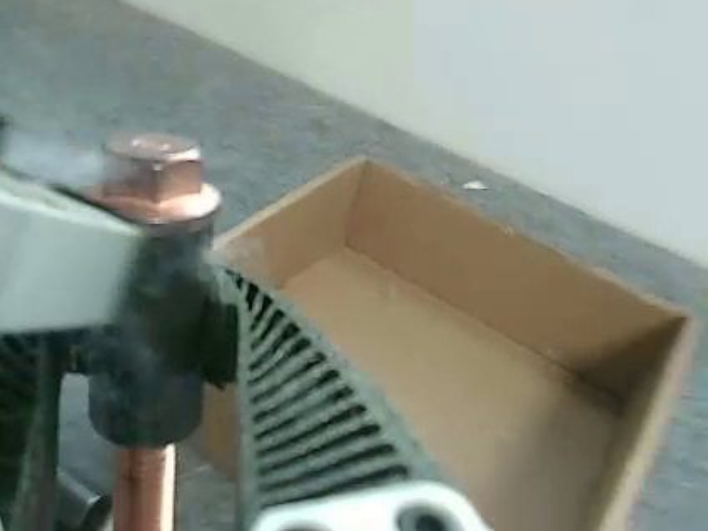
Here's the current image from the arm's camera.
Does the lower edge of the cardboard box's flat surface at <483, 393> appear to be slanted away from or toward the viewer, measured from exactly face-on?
Toward
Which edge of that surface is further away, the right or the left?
Right
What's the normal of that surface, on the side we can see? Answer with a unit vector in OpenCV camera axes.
(0.26, -0.77, -0.59)
